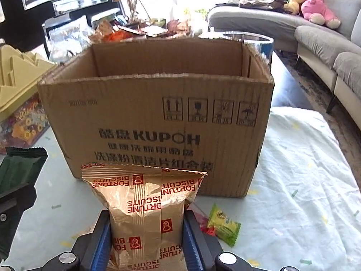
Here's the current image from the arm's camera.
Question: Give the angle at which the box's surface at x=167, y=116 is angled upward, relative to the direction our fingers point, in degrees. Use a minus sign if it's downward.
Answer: -30

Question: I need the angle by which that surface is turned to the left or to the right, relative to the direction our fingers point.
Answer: 16 degrees left

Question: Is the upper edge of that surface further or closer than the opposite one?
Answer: Closer

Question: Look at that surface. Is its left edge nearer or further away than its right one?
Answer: Further away

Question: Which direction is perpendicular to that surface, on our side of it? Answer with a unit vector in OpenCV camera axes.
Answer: (-0.13, 0.62, -0.78)

